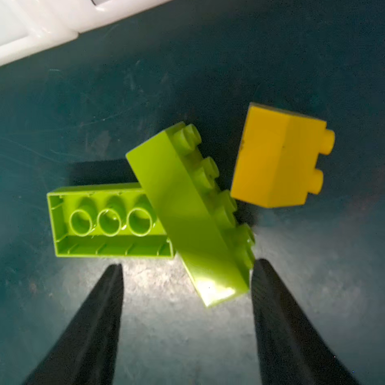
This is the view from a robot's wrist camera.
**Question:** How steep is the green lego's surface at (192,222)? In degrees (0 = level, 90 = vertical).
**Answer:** 1 degree.

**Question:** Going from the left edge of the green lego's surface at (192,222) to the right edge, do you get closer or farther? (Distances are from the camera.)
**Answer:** Closer.

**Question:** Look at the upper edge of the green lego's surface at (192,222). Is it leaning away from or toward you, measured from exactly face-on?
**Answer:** Toward.

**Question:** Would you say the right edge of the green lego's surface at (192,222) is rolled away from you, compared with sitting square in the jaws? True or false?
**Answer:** False.

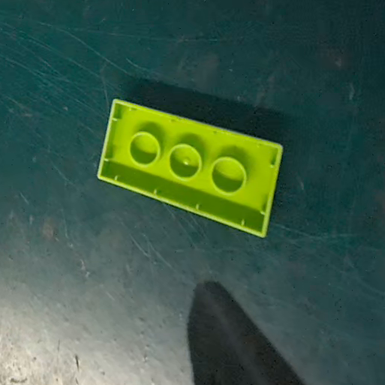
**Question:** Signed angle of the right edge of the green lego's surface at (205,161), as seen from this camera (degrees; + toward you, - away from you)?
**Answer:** 5

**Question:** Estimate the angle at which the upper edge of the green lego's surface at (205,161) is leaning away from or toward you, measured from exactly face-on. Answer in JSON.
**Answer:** {"direction": "toward", "degrees": 9}

